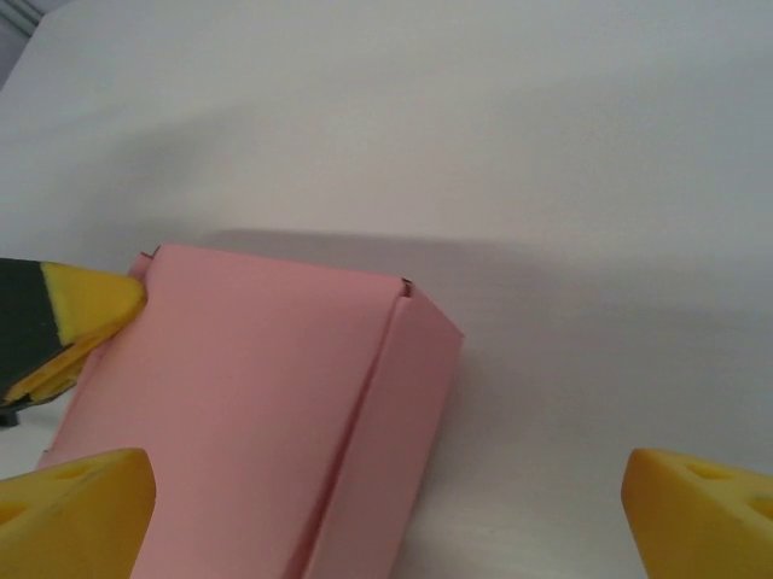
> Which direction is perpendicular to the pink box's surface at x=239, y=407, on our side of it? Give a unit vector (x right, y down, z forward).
[-0.50, -0.38, -0.78]
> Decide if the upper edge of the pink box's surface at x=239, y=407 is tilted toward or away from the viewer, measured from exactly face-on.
Away
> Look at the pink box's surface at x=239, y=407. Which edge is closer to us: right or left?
Right
